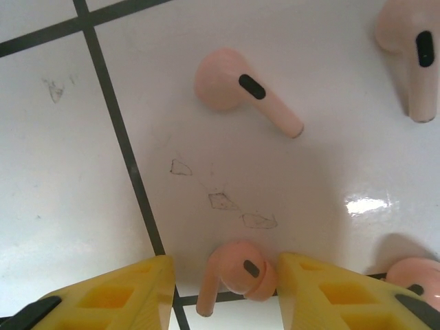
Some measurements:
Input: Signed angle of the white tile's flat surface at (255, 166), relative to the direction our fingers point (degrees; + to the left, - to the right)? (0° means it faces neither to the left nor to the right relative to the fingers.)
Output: 7
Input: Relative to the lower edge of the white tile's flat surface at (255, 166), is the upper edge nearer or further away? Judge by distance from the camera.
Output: Nearer
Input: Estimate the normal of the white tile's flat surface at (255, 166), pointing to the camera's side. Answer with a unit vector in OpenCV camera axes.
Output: x=-0.13, y=0.25, z=-0.96
